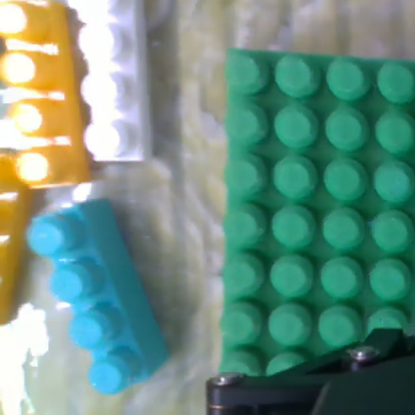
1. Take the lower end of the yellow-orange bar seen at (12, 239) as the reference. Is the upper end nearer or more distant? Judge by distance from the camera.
Nearer
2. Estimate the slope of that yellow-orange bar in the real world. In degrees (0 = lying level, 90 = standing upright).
10 degrees
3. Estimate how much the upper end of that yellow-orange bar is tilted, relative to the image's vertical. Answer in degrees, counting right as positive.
3
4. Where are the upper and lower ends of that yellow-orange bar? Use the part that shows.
(16, 158) and (8, 323)
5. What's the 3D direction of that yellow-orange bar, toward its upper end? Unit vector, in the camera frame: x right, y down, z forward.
(0.11, -0.93, -0.34)
